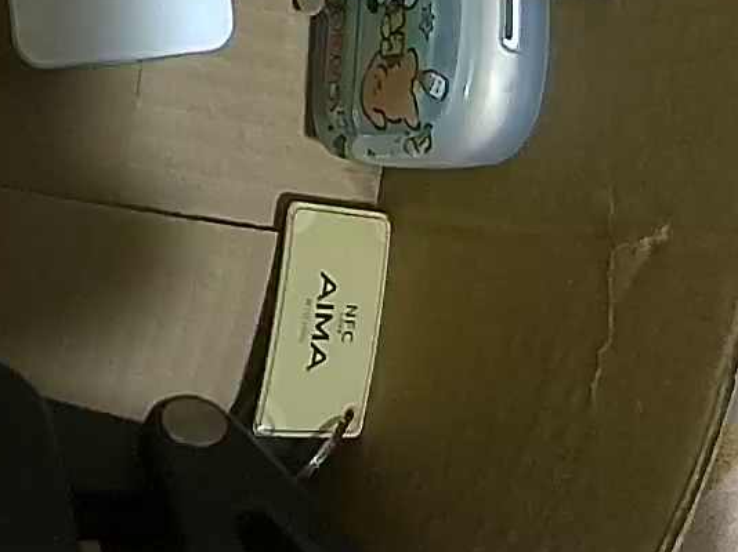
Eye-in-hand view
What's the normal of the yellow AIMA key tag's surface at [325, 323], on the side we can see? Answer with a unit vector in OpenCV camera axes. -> x=0.55, y=-0.02, z=-0.83
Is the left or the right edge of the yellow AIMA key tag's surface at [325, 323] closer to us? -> Left.
